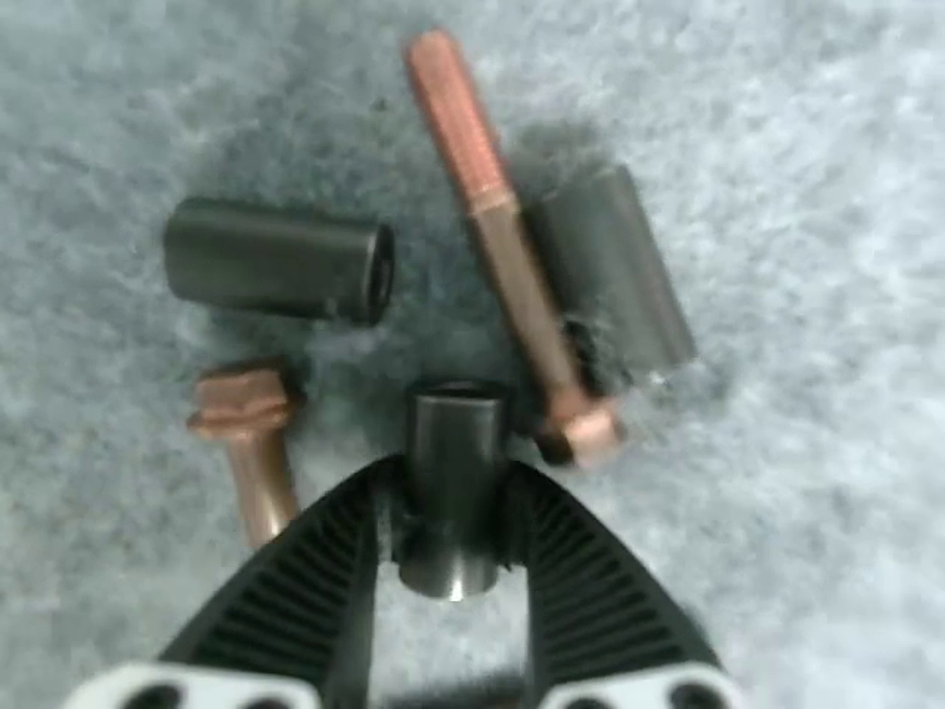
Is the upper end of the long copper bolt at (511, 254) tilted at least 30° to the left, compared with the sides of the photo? No
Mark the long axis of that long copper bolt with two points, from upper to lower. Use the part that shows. (423, 34) and (591, 455)
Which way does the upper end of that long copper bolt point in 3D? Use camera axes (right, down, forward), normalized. [-0.37, -0.93, -0.02]
